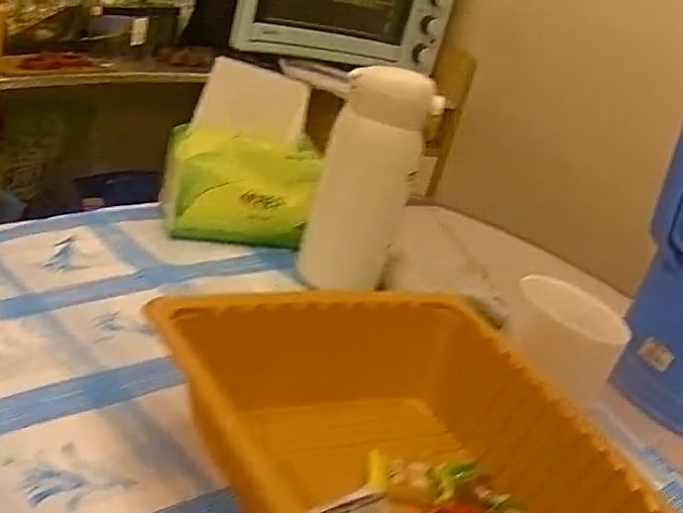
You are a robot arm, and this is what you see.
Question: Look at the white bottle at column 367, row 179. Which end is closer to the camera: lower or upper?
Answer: upper

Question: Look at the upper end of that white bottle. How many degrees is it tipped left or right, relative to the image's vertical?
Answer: right by 15°

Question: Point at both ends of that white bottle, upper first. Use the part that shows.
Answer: column 398, row 66 and column 336, row 294

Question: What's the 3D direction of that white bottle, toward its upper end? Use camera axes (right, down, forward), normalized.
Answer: [0.24, -0.90, -0.37]

